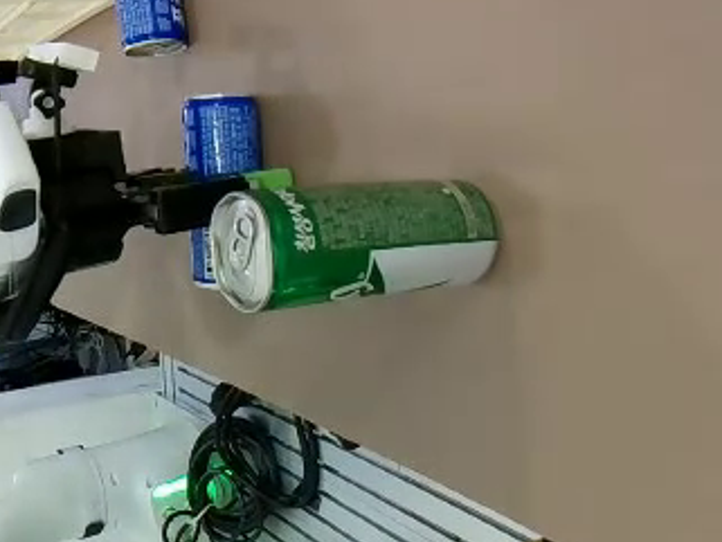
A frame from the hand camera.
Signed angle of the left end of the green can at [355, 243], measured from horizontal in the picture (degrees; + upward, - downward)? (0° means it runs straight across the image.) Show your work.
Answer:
Ends: left [213, 262]; right [497, 228]
Result: -7
